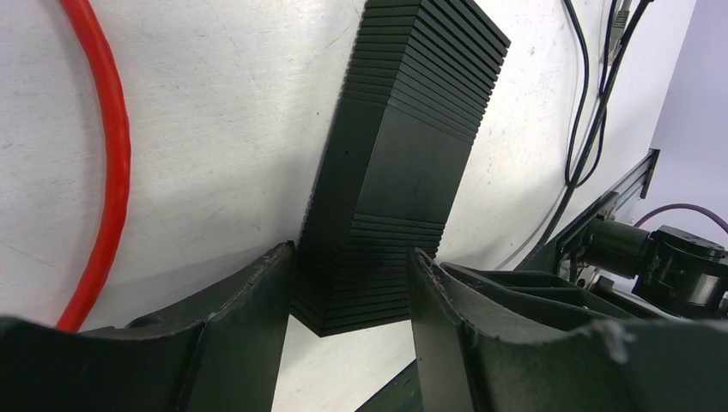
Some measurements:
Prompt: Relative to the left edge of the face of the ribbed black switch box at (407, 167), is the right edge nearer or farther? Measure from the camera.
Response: Farther.

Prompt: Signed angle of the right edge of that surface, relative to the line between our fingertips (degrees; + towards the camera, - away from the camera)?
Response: -40

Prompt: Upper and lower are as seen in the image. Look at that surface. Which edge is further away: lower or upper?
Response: The lower edge.

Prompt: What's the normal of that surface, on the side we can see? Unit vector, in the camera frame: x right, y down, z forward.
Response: [0.63, 0.28, -0.72]

